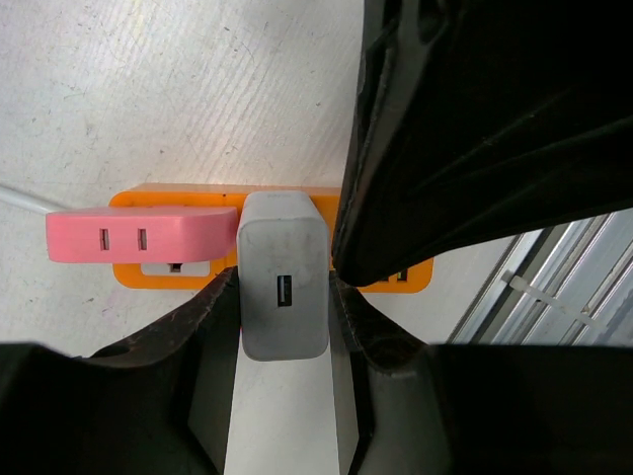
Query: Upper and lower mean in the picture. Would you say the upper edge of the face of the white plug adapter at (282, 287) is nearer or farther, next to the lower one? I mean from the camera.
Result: Nearer.
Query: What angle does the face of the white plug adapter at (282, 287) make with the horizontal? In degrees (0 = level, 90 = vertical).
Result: 4°.
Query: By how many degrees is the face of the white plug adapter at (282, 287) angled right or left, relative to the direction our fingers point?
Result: Right by 7°.
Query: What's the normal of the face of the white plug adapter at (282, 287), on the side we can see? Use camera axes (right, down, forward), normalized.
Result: x=0.12, y=0.28, z=-0.95
